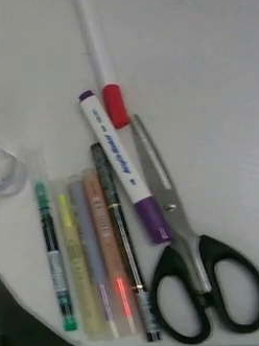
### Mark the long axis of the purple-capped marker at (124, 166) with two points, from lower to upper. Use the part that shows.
(164, 242) and (85, 92)

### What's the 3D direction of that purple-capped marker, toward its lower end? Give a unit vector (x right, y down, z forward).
[0.44, 0.85, -0.29]

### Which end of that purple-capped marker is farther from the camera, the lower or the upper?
Upper.

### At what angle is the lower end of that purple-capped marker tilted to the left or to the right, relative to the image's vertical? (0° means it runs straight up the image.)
28 degrees right.

